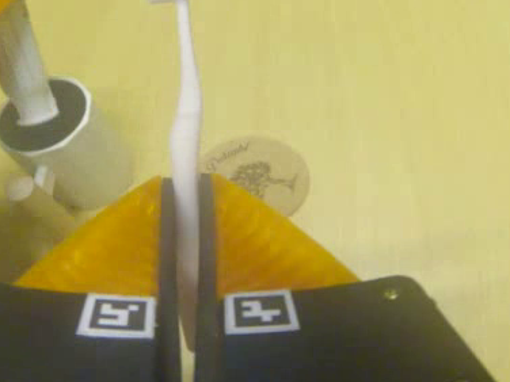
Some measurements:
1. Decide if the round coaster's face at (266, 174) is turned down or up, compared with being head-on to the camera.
Up
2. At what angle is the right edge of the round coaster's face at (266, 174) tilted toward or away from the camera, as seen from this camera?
Toward the camera by 2 degrees
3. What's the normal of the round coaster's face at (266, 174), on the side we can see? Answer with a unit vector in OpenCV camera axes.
(-0.06, -0.41, -0.91)
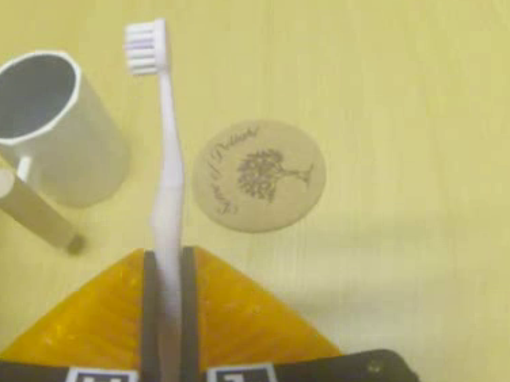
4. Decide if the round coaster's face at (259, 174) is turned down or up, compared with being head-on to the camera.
Up
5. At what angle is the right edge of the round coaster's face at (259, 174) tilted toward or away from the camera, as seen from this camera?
Toward the camera by 2 degrees
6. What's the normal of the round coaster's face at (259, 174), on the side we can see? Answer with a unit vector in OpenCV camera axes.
(-0.03, -0.40, -0.91)
